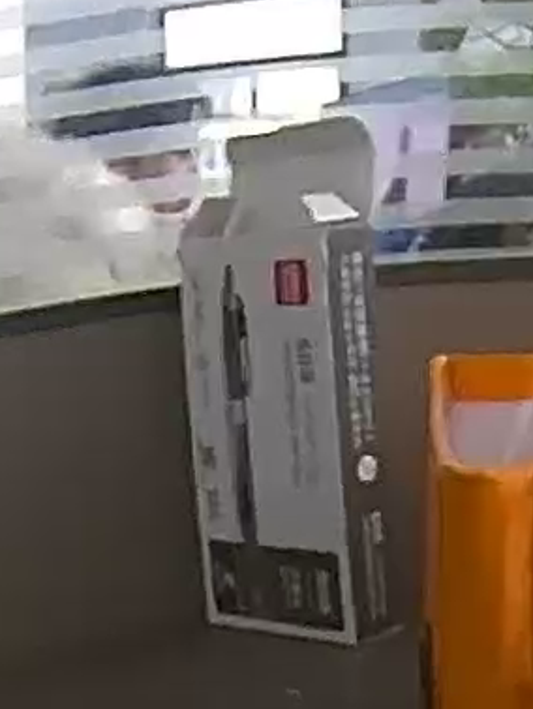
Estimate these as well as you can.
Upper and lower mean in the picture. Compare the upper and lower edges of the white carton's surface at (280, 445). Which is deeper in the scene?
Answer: lower
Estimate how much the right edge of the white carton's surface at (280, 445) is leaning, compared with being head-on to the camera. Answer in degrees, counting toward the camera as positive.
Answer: 45
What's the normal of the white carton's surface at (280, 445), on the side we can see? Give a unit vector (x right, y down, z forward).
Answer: (-0.70, 0.15, -0.70)
